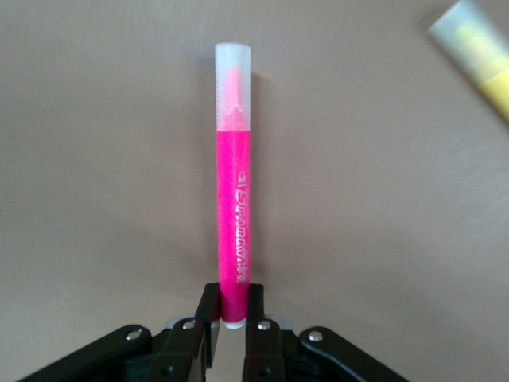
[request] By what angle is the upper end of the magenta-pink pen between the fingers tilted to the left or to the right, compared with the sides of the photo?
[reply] 0 degrees.
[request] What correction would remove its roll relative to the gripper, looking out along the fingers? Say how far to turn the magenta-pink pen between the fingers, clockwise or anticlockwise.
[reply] Turn it 1 degree anticlockwise.
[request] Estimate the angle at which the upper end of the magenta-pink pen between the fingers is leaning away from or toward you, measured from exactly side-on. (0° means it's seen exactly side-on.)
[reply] 12 degrees toward me.
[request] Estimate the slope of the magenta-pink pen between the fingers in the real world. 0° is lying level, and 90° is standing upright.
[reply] 1 degree.
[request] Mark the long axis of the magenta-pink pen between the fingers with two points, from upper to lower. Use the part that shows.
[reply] [232, 43] and [233, 328]
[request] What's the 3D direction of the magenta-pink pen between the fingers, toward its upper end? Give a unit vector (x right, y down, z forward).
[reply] [0.01, -0.98, -0.18]
